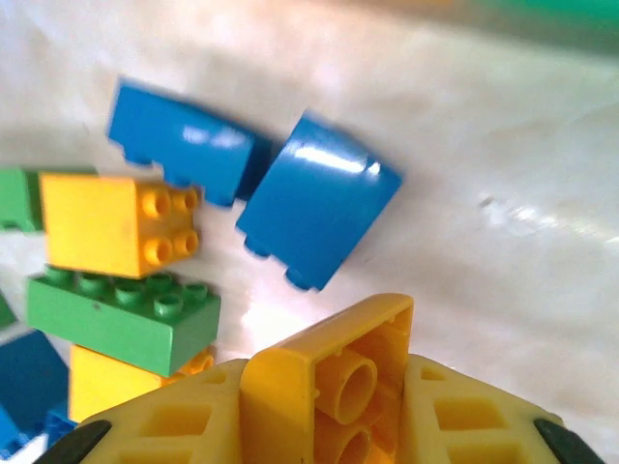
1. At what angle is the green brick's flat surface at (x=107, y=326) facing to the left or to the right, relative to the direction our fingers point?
left by 17 degrees
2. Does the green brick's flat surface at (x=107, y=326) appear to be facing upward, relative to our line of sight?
no
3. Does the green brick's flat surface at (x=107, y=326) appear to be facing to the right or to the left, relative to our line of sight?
left
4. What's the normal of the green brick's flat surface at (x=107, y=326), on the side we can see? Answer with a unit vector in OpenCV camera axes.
(-0.28, 0.12, -0.95)
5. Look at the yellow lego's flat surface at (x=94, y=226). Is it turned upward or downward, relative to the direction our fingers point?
up
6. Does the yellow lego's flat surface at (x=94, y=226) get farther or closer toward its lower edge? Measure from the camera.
farther
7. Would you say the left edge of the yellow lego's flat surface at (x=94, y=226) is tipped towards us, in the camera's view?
no
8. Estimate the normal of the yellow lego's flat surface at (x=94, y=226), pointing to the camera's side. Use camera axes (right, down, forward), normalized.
(-0.28, 0.14, -0.95)
